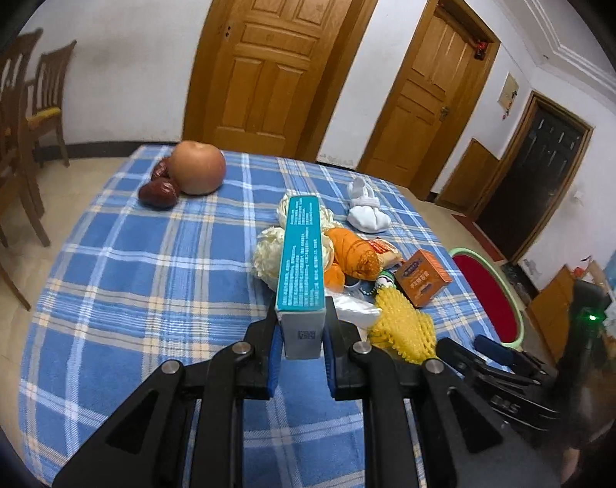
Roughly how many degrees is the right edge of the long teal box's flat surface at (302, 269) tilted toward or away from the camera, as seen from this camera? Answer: 3 degrees toward the camera
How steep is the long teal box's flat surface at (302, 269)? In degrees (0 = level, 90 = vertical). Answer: 19 degrees
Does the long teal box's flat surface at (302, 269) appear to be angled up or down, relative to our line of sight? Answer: Up
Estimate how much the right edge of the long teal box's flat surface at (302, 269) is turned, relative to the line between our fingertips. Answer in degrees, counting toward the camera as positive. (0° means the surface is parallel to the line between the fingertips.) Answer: 2
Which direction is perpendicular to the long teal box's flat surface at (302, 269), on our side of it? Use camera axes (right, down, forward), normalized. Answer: x=-0.02, y=-0.70, z=-0.72
